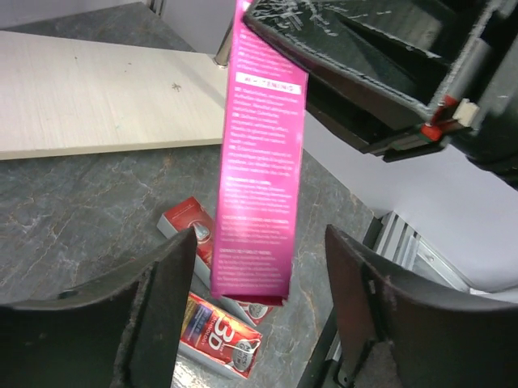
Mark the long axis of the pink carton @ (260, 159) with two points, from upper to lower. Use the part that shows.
(268, 2) and (252, 303)
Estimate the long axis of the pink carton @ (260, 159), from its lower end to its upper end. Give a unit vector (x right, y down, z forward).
[0.05, -1.00, 0.06]
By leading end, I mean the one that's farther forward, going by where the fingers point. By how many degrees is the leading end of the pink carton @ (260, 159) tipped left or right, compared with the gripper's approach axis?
4 degrees right
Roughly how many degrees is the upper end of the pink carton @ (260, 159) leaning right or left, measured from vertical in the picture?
3 degrees right
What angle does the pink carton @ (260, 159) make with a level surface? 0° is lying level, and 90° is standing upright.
27 degrees
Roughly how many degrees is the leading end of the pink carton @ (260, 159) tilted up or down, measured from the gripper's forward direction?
36 degrees up
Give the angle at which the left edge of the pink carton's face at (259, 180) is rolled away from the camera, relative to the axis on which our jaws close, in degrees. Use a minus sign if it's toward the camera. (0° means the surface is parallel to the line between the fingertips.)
-15
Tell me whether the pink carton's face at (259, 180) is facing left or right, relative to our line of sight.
Right
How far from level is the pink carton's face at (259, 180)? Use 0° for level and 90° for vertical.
31 degrees
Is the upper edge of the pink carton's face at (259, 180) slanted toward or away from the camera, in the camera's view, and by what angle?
5 degrees away from the camera
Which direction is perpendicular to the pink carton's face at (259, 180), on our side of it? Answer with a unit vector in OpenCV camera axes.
[0.23, -0.05, -0.97]
